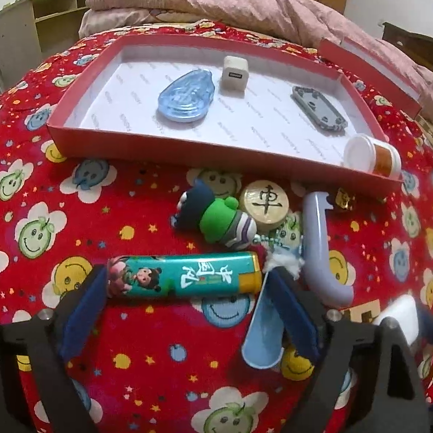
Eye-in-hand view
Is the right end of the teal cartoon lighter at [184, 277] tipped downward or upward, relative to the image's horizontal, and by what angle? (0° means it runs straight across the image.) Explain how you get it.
Ends: right [261, 271]; left [107, 277]
Result: up by 2 degrees
